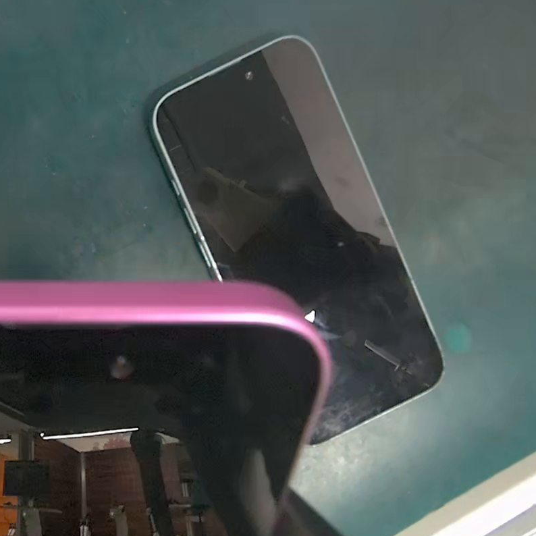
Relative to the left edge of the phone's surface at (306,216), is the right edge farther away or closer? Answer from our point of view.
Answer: Farther away.
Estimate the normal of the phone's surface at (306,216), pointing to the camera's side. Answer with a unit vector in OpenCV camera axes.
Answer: (0.44, 0.05, -0.90)
